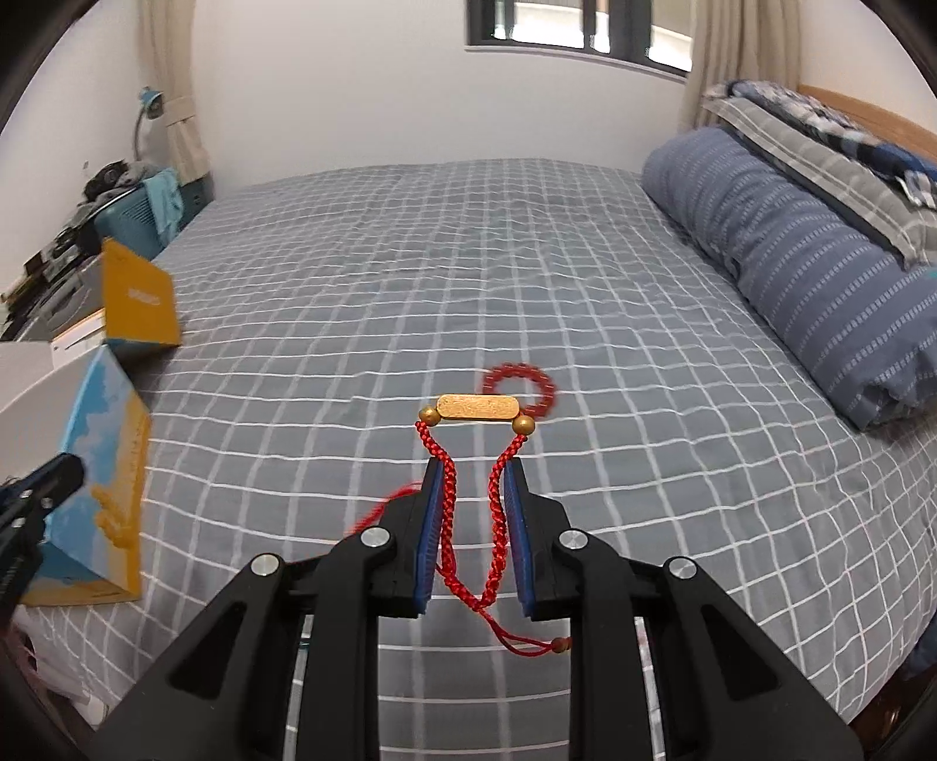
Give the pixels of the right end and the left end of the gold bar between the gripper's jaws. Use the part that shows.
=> (520,410) and (435,407)
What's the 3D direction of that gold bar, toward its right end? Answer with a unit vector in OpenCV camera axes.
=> (1.00, 0.04, -0.01)
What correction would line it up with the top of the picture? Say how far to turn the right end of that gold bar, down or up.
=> turn it 2° up
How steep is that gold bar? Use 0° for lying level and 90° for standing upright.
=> 2°
